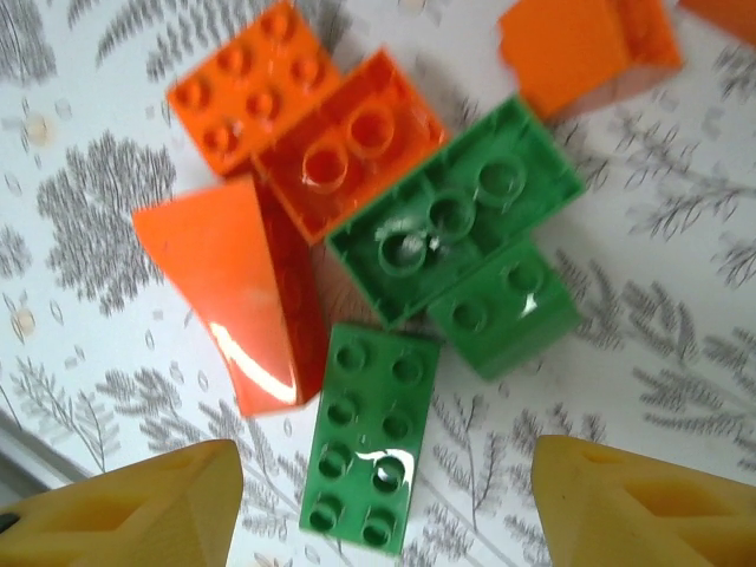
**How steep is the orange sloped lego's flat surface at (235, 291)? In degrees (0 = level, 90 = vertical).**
1°.

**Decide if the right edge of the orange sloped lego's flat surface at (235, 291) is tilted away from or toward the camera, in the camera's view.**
Toward the camera.

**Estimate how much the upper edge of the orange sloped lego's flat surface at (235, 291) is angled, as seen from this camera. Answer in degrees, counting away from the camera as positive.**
-4

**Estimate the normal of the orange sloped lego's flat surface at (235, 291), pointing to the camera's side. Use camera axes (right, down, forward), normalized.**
[-0.19, 0.04, -0.98]

